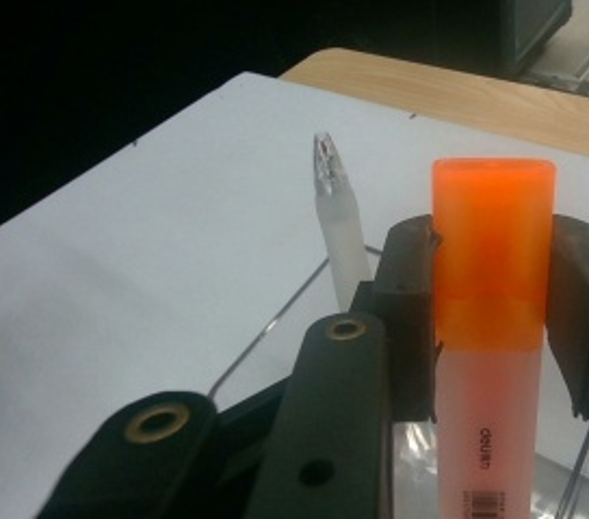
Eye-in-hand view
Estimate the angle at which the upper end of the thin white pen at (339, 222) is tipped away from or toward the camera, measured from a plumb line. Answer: 31° away
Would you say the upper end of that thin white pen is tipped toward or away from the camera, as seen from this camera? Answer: Toward
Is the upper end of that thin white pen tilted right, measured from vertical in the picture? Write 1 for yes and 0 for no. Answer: 0
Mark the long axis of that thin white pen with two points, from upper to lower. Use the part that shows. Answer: (321, 132) and (356, 308)
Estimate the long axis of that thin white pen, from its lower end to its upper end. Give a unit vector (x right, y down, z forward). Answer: [-0.21, -0.95, -0.23]
